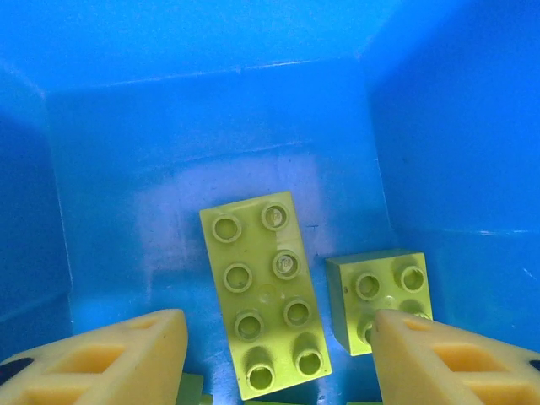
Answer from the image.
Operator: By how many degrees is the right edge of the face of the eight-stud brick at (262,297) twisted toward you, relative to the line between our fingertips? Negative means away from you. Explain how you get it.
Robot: Normal (right, down, forward): [0.10, -0.07, -0.99]
Line between the fingertips: [1.00, 0.00, -0.03]
Result: -7
